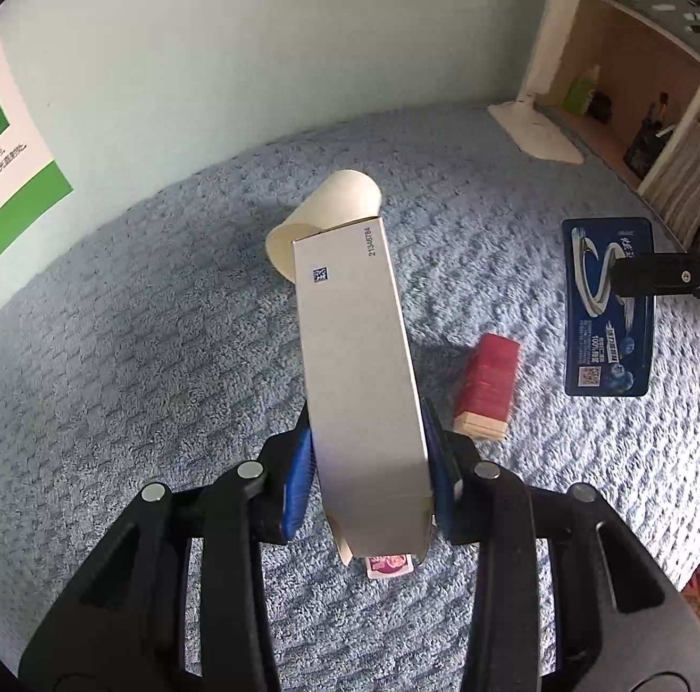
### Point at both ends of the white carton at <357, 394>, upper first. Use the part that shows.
<325, 224> and <393, 561>

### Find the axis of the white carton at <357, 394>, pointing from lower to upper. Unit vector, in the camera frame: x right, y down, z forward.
x=-0.18, y=-0.94, z=0.28

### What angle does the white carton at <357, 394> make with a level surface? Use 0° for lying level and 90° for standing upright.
6°.

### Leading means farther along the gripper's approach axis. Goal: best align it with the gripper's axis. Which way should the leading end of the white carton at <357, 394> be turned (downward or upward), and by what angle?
Turn it down by 56°.

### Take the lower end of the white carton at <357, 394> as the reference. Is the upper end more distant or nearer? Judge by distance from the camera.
More distant.

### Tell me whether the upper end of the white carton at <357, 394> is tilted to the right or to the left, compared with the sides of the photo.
Left.

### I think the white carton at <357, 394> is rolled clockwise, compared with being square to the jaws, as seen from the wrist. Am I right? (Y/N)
N

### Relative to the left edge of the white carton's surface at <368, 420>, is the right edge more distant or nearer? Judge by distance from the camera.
Nearer.

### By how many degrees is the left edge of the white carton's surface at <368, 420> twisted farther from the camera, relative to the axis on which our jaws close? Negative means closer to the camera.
12

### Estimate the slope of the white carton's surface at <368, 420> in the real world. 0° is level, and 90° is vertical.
14°.

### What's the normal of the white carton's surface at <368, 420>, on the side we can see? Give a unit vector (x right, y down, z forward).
x=-0.26, y=-0.28, z=-0.93

